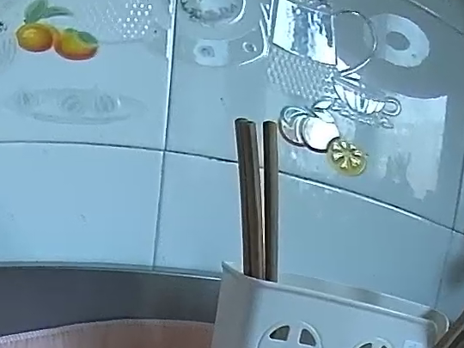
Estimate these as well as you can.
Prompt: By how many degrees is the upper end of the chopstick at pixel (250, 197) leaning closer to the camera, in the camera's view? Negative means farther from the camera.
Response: 21

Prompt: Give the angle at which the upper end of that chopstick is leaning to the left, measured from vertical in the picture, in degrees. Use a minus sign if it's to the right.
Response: 4

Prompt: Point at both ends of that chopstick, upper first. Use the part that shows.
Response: (244, 118) and (254, 277)

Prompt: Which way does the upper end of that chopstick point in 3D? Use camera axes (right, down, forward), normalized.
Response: (-0.04, -0.95, -0.31)

